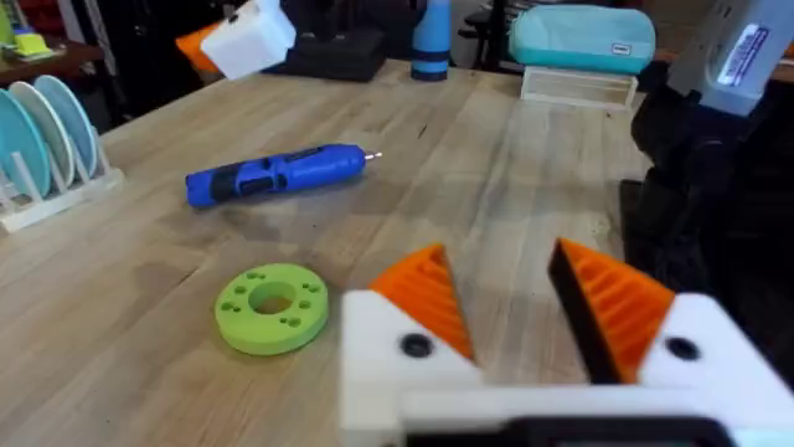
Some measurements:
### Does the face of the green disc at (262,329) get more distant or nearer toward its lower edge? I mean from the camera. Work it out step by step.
Normal (right, down, forward): (0.04, -0.81, -0.59)
Result: Nearer.

